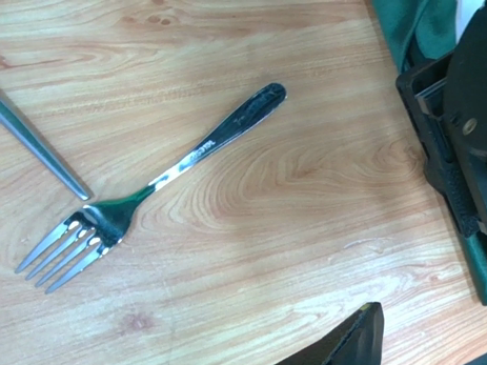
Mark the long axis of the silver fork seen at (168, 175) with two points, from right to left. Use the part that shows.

(284, 89) and (26, 280)

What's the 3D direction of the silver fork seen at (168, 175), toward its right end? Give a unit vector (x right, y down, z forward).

x=0.75, y=-0.65, z=0.14

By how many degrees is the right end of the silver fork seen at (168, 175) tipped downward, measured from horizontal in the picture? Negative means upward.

-36

